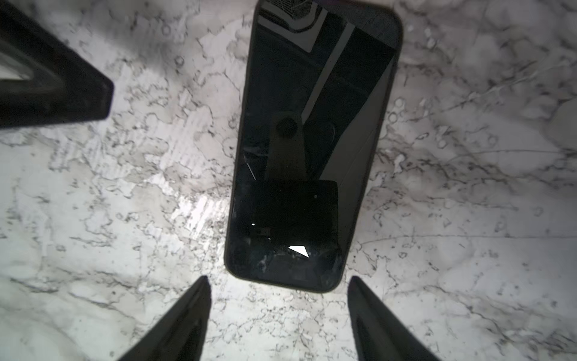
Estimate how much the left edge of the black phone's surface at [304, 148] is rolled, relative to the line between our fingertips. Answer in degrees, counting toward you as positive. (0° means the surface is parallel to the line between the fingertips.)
-1

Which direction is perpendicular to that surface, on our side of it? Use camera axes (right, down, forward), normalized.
(0.03, 0.21, -0.98)

